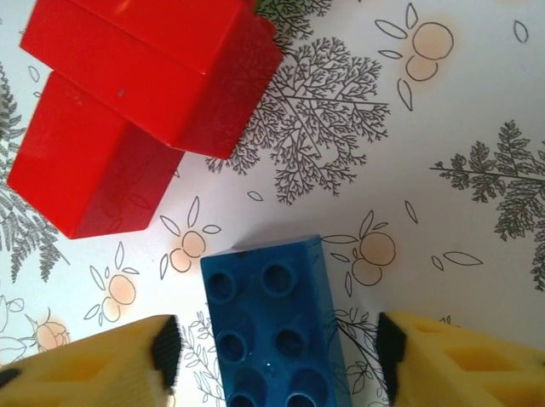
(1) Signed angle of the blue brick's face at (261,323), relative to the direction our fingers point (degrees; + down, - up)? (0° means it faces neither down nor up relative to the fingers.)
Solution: -27
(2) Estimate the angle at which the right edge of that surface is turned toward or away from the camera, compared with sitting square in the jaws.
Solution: 18° toward
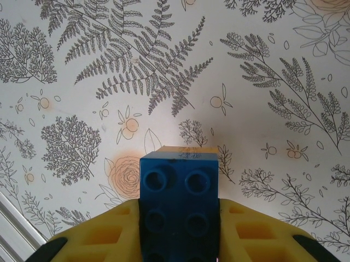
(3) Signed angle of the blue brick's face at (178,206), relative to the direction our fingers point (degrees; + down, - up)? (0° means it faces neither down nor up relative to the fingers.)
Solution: -27
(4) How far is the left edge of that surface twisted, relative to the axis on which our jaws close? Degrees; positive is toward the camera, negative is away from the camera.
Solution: -5
